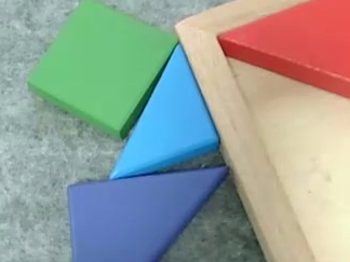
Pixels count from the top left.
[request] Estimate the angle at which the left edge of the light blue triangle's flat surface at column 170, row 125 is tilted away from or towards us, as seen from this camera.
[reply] Away by 2 degrees
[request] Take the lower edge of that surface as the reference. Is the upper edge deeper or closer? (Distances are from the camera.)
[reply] Deeper
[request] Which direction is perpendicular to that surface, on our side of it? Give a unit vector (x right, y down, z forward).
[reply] [-0.02, -0.43, -0.90]
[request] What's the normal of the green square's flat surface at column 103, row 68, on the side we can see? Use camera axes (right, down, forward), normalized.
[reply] [0.00, -0.42, -0.91]
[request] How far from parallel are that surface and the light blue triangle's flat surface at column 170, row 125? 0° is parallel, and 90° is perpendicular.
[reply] 1 degree
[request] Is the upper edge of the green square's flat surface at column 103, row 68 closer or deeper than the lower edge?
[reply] Deeper
